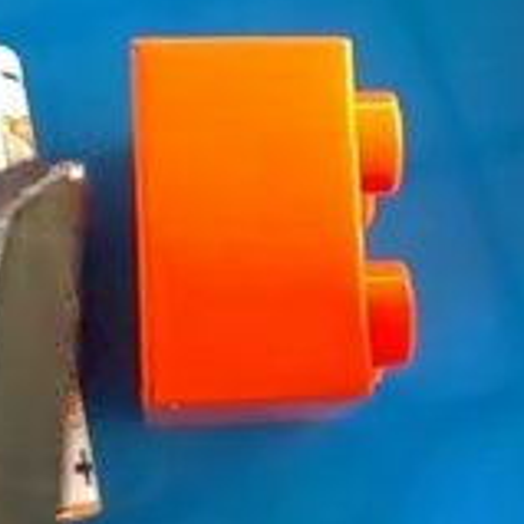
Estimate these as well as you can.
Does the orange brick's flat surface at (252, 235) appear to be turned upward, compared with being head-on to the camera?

yes

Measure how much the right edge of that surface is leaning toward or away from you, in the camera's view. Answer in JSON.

{"direction": "away", "degrees": 5}

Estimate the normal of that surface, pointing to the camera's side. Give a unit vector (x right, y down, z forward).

(0.10, -0.20, -0.98)

